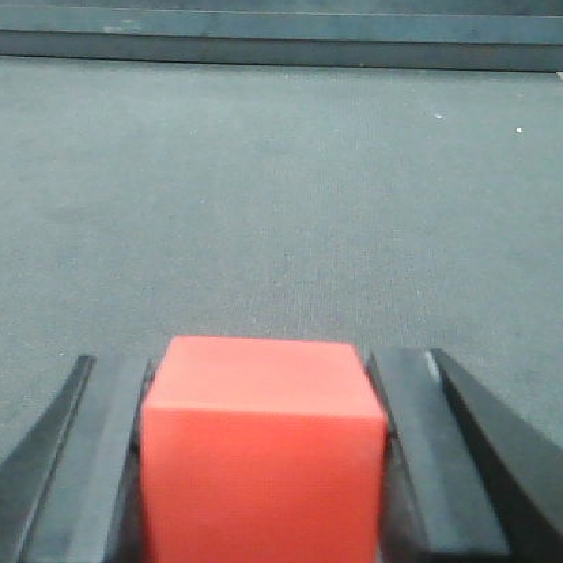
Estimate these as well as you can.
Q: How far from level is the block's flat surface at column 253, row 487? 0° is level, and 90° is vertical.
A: 70°.
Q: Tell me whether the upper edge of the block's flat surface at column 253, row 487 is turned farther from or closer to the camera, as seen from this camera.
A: Closer.
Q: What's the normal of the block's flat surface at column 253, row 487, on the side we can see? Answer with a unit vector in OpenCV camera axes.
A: x=0.02, y=0.30, z=-0.95
